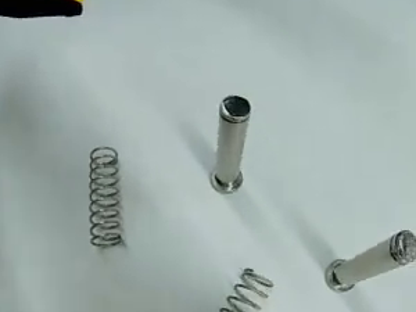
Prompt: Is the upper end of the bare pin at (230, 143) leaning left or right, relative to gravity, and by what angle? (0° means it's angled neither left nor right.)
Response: 1 degree right

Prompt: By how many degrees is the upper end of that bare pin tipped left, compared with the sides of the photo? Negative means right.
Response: -8

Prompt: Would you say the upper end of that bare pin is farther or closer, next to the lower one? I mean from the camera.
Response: closer

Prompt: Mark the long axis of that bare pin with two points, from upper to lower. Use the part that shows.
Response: (237, 95) and (224, 191)

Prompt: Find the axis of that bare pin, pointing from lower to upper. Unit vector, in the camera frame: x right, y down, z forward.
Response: x=0.01, y=-0.54, z=-0.84

